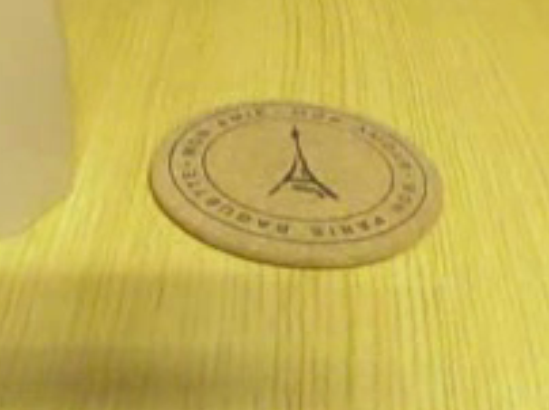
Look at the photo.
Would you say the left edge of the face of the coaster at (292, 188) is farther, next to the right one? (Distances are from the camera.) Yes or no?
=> No.
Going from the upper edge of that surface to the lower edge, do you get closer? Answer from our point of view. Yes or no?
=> Yes.
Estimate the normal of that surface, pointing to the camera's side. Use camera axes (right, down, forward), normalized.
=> [0.08, -0.77, -0.63]
